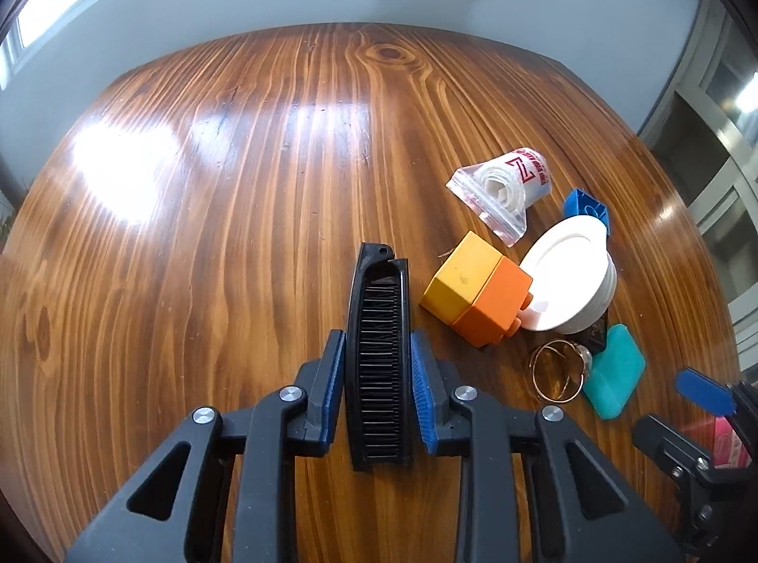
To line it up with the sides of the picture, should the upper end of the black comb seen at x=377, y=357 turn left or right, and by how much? turn it 1 deg left
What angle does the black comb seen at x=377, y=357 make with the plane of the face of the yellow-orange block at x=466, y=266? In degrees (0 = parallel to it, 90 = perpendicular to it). 0 deg
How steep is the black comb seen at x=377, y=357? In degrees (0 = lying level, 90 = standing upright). 1 deg
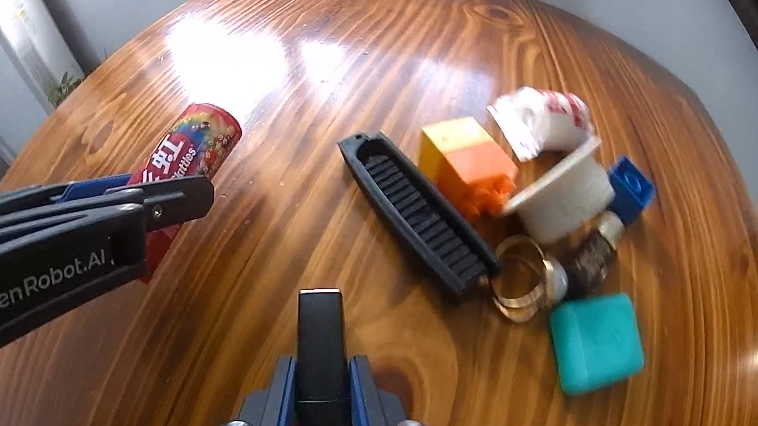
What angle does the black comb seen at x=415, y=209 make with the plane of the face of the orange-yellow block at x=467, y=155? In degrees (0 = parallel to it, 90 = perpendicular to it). 4 deg
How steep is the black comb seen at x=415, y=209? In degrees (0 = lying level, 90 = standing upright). 2 deg
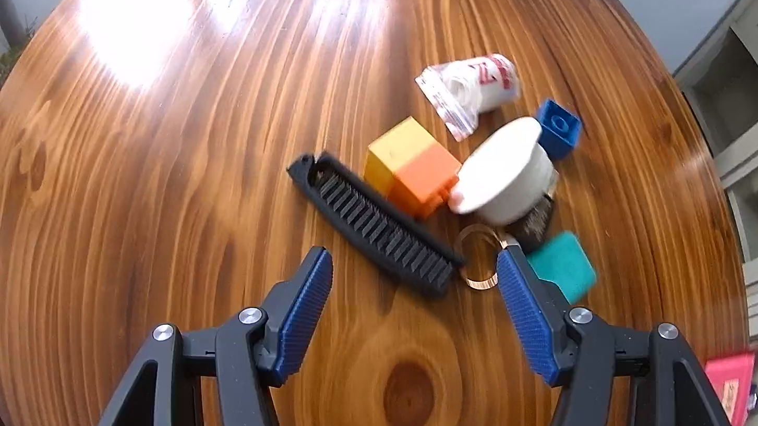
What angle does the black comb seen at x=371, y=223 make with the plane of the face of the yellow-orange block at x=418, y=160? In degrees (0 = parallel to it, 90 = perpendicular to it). 3 deg
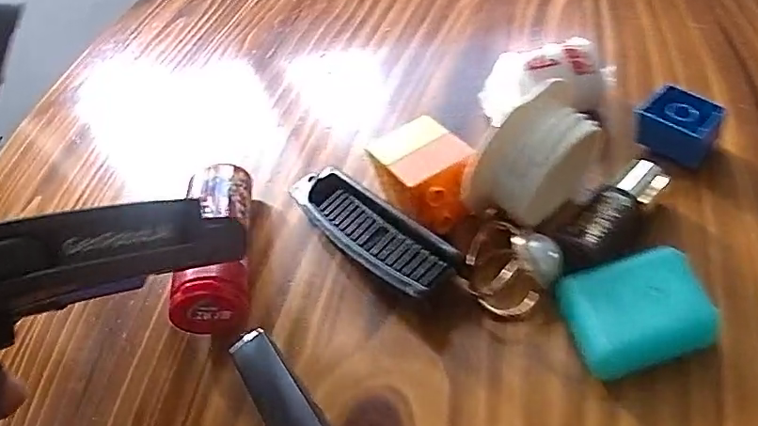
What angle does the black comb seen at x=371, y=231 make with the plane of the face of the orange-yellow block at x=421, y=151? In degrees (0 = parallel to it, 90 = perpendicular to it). 4 deg
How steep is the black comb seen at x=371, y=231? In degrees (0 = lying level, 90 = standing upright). 2 deg
